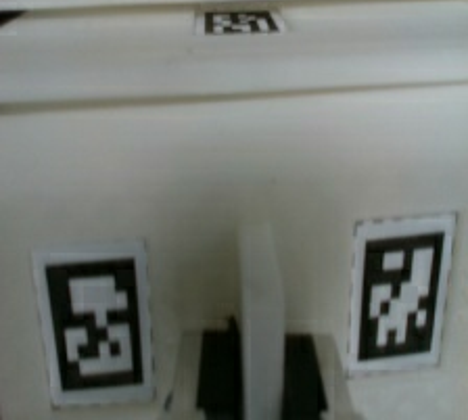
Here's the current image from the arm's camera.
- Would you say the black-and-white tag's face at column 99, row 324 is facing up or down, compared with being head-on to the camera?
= Down.
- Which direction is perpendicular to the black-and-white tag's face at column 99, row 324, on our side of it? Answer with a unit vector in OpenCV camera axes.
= [0.15, 0.44, -0.89]
